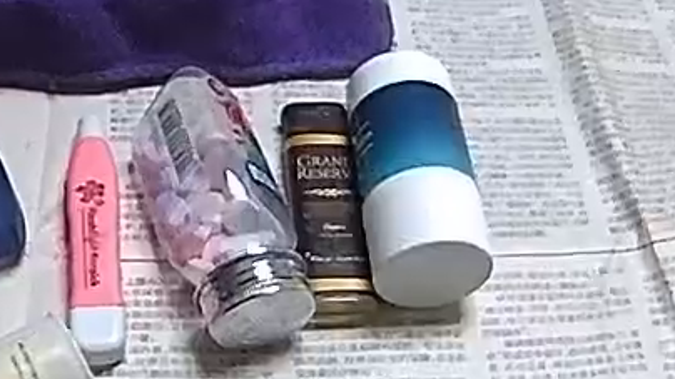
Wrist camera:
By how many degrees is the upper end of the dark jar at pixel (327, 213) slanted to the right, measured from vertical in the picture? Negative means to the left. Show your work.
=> Ends: upper (306, 99); lower (345, 326)
Result: -10
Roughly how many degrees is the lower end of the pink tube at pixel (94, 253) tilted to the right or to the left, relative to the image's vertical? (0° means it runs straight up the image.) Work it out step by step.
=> Ends: lower (97, 373); upper (91, 134)
Result: 2° to the right.
